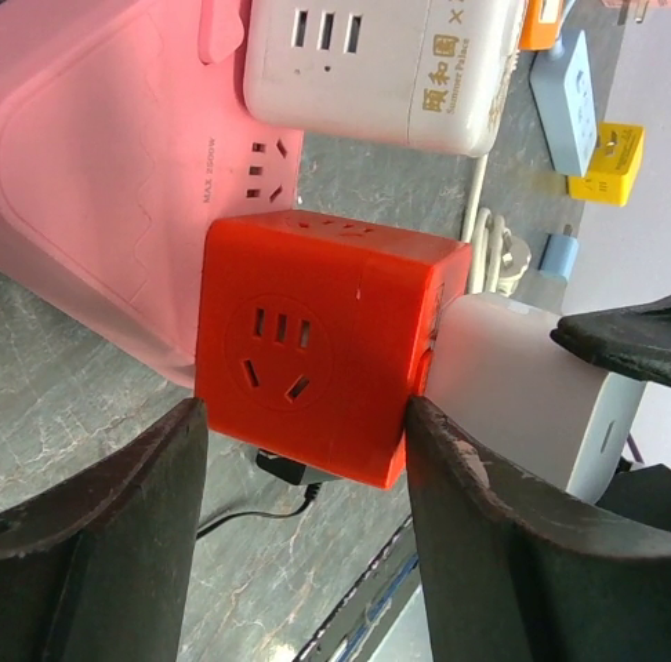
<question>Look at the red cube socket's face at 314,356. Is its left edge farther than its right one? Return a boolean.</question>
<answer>True</answer>
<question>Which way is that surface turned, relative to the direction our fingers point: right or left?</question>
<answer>Left.</answer>
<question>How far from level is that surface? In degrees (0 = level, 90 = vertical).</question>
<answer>77 degrees.</answer>
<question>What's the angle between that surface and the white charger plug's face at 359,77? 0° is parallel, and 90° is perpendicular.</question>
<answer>16 degrees.</answer>
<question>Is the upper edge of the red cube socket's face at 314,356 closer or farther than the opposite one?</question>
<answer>Closer.</answer>
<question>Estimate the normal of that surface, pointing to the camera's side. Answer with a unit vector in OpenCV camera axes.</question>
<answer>x=-0.32, y=0.19, z=-0.93</answer>
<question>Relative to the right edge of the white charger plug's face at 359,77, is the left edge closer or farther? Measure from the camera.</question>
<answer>Farther.</answer>
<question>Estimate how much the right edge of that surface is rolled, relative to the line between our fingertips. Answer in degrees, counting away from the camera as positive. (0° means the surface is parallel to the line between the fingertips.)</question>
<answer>-23</answer>
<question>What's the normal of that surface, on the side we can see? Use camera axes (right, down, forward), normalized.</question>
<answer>x=-0.35, y=0.45, z=-0.82</answer>
